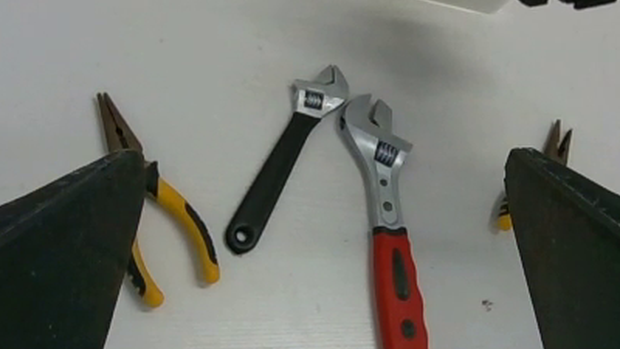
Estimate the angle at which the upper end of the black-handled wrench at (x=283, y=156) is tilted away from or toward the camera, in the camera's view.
31 degrees away from the camera
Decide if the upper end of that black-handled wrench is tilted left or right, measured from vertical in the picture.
Right
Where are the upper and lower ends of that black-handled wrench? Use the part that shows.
(x=334, y=66) and (x=231, y=251)
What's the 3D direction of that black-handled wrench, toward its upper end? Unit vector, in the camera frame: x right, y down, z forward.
x=0.40, y=-0.77, z=0.50
